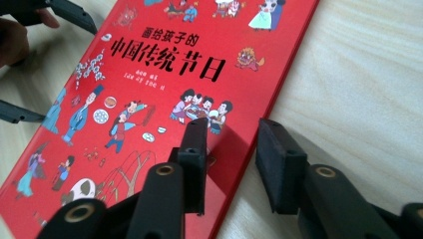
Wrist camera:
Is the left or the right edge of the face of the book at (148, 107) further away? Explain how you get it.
Normal (right, down, forward): [-0.36, -0.33, -0.87]
Result: The left edge.
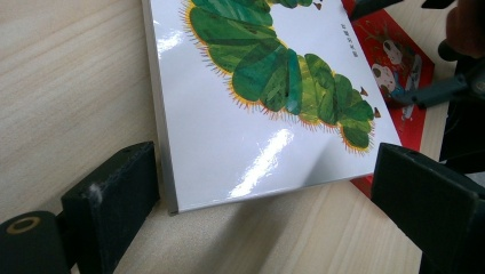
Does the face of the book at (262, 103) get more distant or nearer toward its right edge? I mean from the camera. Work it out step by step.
Normal (right, down, forward): [0.40, -0.31, -0.86]
Result: More distant.
